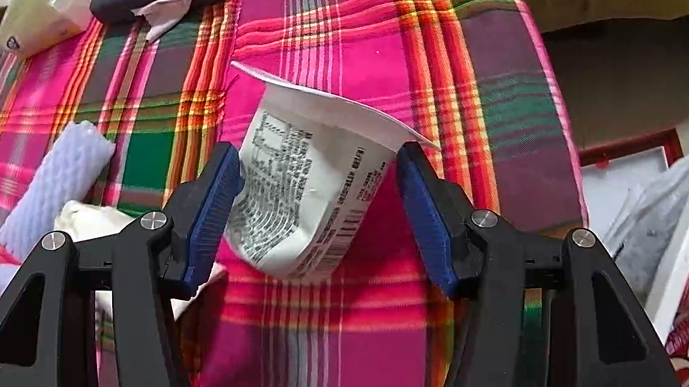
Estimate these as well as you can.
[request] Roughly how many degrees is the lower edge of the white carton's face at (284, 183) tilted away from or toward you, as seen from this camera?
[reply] 2 deg away
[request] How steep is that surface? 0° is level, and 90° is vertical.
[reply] 20 deg
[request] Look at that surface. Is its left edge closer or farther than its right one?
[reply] Farther
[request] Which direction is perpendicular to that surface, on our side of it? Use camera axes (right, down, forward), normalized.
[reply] x=-0.40, y=0.07, z=-0.91
